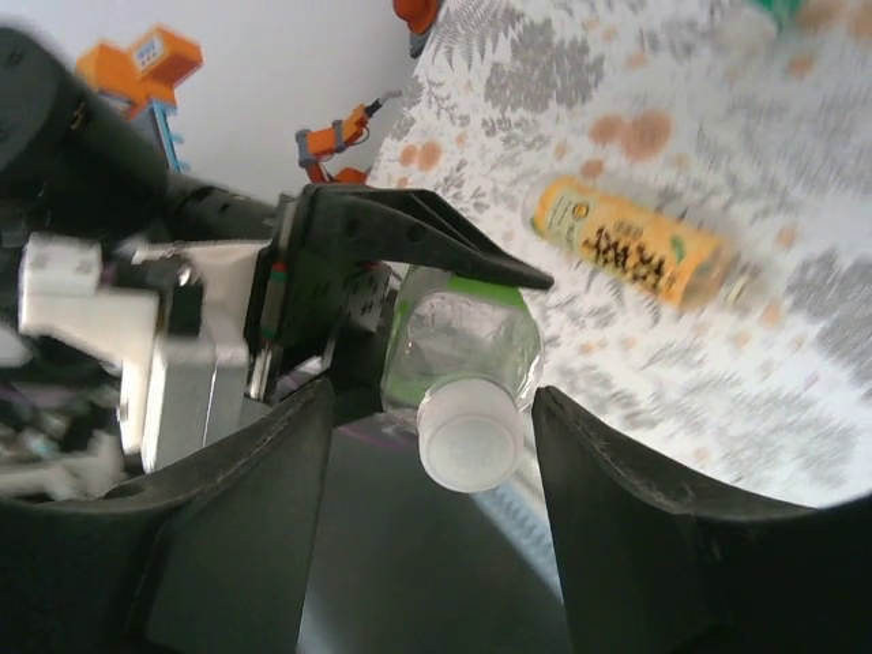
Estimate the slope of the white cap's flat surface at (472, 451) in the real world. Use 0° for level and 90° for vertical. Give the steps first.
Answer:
Normal (right, down, forward): (-0.03, 0.32, -0.95)
Up: (-0.69, -0.12, -0.71)
Result: 49 deg
